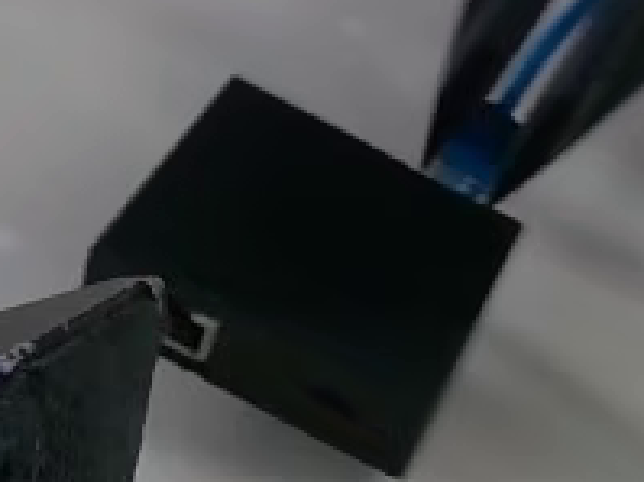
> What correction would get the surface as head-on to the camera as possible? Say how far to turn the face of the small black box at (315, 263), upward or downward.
turn it 34° downward
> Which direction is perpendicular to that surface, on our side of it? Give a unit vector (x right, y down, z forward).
x=0.12, y=-0.57, z=-0.81
